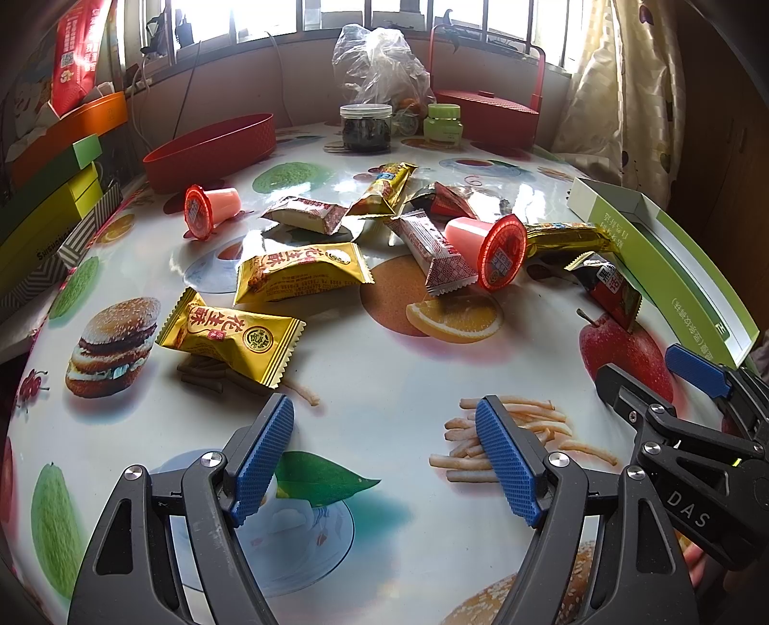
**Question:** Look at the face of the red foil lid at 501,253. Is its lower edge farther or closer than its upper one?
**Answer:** Farther.

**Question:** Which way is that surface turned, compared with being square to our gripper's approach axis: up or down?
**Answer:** Down.

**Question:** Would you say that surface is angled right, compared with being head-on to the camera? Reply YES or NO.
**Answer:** YES

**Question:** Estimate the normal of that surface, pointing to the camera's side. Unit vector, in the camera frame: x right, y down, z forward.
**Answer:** (0.53, 0.45, -0.72)

